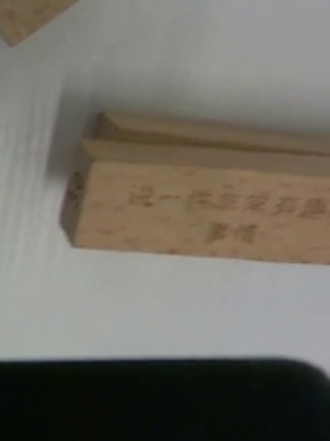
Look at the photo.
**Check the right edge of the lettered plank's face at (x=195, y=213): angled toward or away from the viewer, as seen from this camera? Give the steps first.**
Normal (right, down, forward): x=0.39, y=0.42, z=-0.82
Result: Away.

